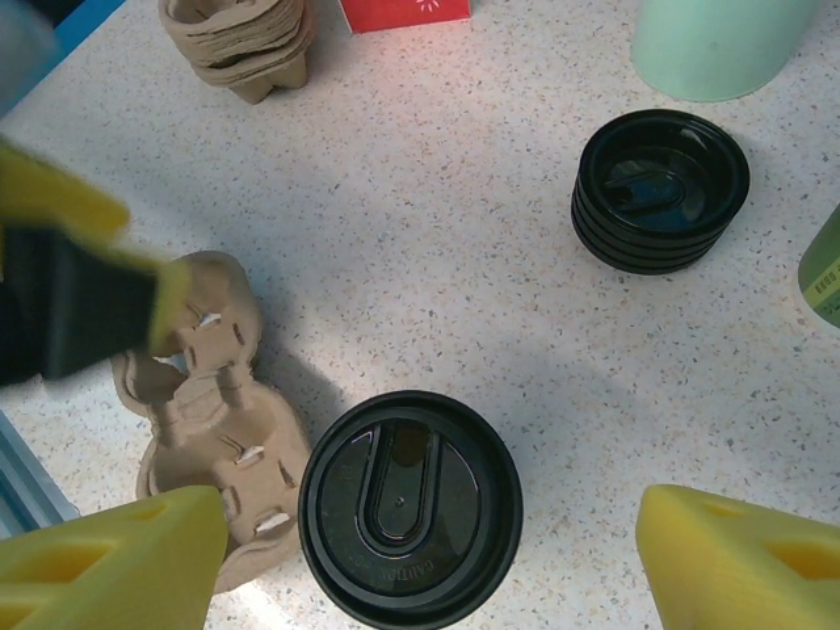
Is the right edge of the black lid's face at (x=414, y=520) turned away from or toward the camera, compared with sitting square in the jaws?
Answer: toward
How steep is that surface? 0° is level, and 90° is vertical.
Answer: 1 degree
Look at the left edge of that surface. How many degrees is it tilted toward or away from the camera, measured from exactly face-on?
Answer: away by 12 degrees
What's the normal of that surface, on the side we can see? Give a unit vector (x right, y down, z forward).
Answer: (-0.20, -0.36, -0.91)
